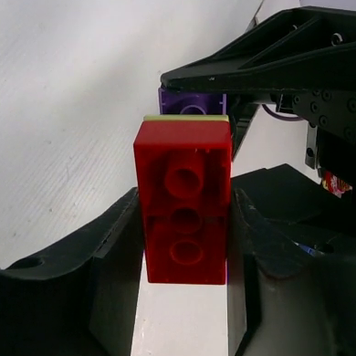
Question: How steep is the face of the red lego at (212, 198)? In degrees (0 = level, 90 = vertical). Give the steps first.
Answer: Normal (right, down, forward): x=-0.08, y=0.52, z=-0.85
Up: x=0.79, y=0.15, z=-0.59
Result: 59°

